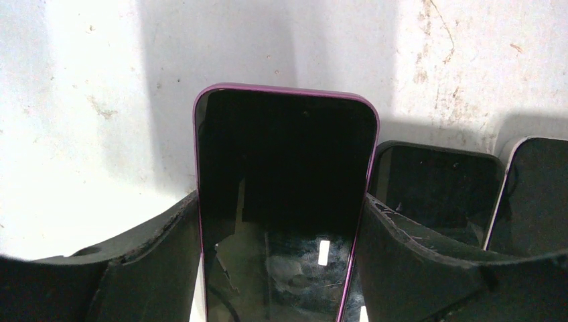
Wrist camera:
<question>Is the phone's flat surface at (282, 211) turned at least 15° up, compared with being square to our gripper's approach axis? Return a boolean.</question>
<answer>True</answer>
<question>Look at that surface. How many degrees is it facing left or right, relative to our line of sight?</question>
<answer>Left by 1°.</answer>
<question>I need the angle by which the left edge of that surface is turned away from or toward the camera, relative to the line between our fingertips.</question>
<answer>Away from the camera by 1°.</answer>
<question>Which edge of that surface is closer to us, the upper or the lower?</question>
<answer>The upper edge.</answer>
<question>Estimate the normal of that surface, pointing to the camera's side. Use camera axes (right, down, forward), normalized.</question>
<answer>[-0.02, 0.30, -0.95]</answer>
